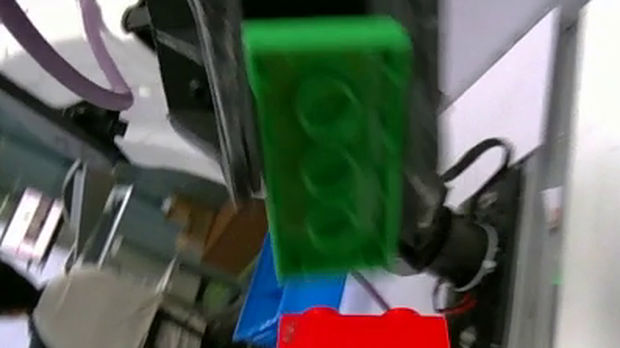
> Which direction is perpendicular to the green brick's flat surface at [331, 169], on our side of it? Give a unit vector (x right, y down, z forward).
x=0.05, y=0.53, z=-0.84
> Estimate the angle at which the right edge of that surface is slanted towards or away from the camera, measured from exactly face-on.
5 degrees away from the camera
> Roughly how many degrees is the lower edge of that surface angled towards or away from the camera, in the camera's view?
32 degrees away from the camera
